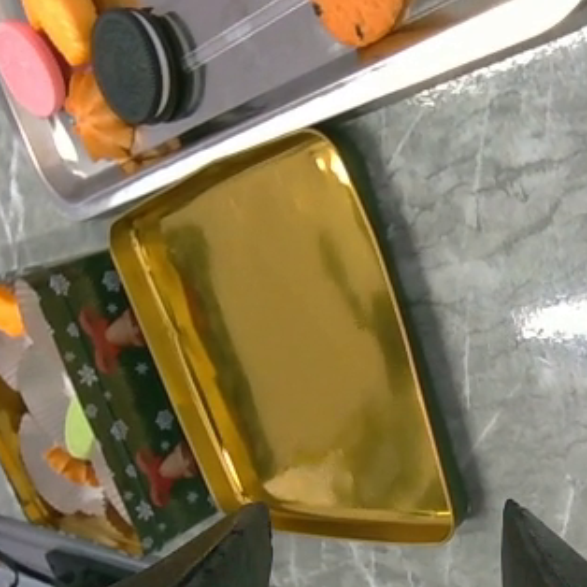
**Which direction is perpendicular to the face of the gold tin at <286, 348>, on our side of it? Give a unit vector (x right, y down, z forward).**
[-0.71, 0.29, -0.64]

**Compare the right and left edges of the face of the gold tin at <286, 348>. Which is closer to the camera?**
the right edge

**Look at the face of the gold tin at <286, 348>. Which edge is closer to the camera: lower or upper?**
the upper edge

